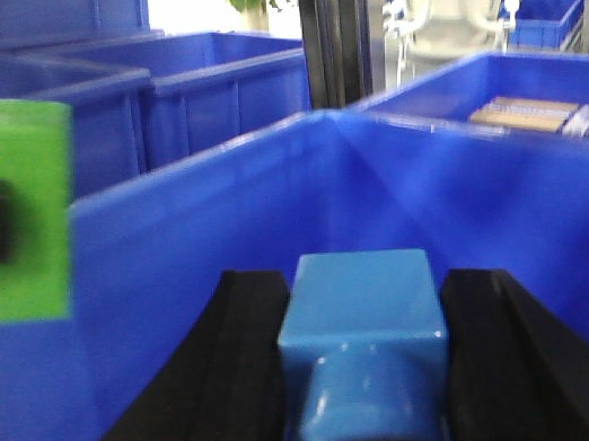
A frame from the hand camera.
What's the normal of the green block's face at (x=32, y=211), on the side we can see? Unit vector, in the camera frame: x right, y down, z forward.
x=0.44, y=0.31, z=-0.84

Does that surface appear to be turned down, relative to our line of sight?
Yes

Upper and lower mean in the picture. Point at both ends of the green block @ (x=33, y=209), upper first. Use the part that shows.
(x=33, y=100) and (x=32, y=320)

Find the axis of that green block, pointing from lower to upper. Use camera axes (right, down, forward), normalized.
x=0.08, y=-0.95, z=-0.30

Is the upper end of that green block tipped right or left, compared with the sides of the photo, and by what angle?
0 deg

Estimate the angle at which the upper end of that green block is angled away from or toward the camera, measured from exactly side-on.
Toward by 17 deg

